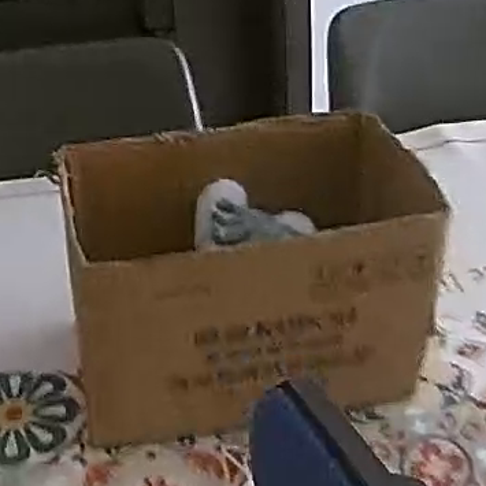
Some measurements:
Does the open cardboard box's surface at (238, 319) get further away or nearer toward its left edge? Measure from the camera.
nearer
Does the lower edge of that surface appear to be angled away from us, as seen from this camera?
yes
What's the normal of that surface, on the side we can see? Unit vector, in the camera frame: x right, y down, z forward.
(0.24, 0.55, -0.80)
